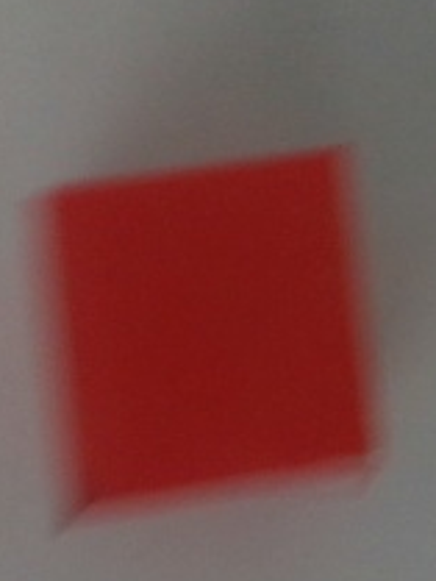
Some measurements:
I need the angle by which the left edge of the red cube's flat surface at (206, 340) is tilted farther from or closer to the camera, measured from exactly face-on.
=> Closer by 2°.
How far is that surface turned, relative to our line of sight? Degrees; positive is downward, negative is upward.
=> -1
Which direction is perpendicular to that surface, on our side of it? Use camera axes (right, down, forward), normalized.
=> (0.04, -0.05, -1.00)
